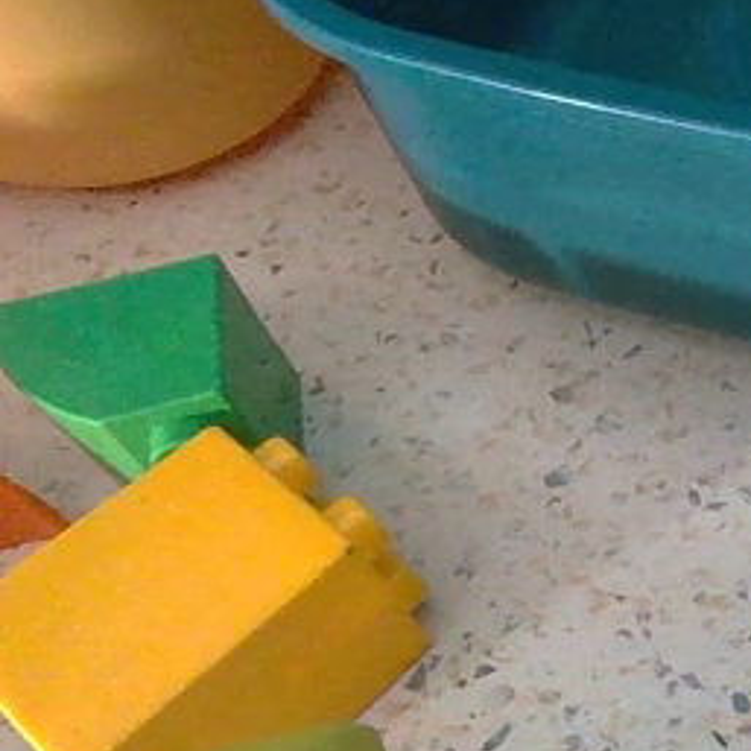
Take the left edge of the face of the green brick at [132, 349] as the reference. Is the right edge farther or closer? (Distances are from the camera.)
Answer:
closer
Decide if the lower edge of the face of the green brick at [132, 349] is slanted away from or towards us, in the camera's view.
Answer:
towards
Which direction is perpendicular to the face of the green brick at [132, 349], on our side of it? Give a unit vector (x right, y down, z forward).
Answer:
(-0.32, -0.60, -0.73)
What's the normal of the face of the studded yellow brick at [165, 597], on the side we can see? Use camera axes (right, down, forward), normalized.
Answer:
(-0.31, -0.60, -0.73)
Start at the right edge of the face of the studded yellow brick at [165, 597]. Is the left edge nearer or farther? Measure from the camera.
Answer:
farther
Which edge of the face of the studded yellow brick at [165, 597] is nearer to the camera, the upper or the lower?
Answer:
lower
